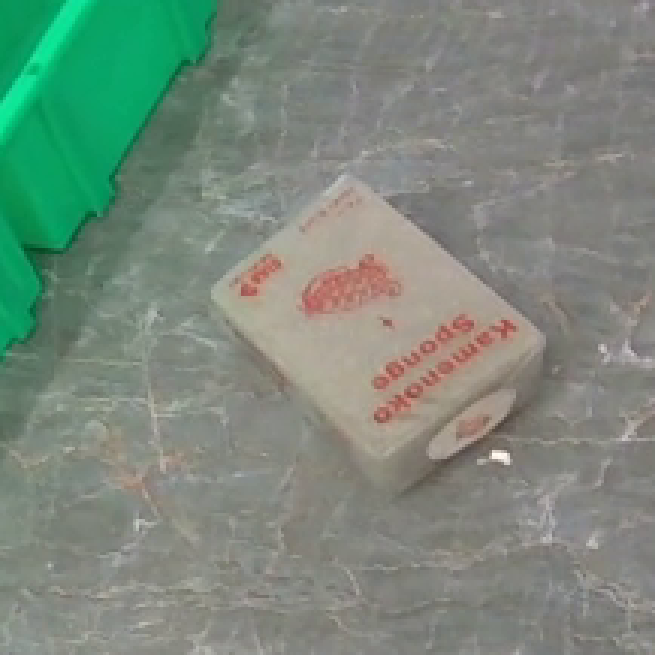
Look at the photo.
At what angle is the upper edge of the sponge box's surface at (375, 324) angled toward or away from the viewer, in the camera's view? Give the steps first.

Normal (right, down, forward): [-0.22, -0.61, -0.76]
Result: 39° away.

